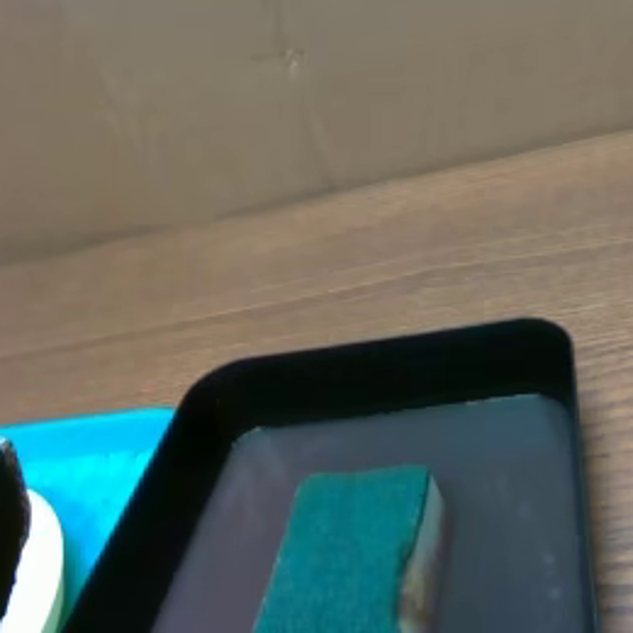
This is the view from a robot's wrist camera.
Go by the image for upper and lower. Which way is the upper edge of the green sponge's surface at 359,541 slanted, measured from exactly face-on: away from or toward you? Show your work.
Normal (right, down, forward): x=-0.32, y=-0.80, z=-0.51
Result: Away from me.
